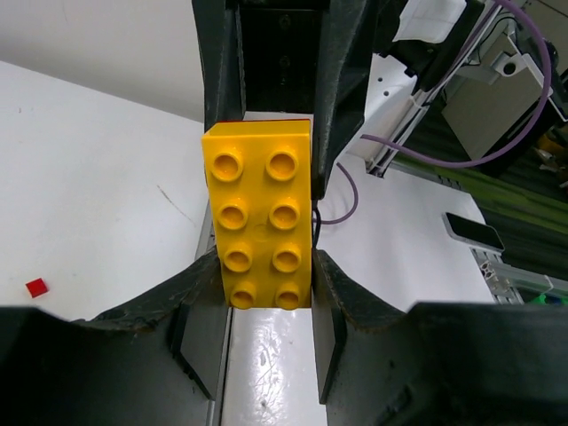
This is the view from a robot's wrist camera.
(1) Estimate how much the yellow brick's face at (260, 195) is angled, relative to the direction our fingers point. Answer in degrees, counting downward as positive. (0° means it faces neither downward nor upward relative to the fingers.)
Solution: -26
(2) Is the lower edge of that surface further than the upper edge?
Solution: yes
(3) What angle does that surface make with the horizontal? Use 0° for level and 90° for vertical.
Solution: 71 degrees
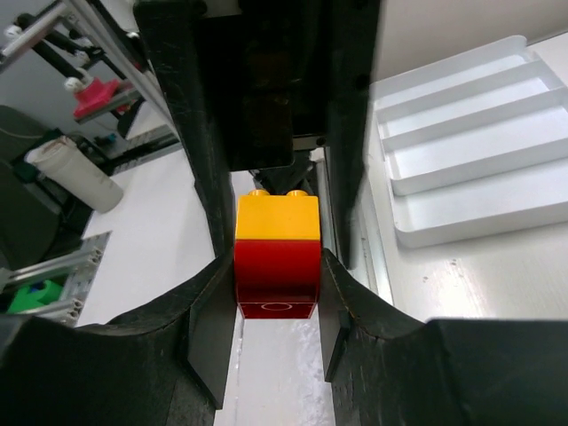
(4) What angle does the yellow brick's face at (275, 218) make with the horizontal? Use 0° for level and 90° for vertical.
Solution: 27 degrees
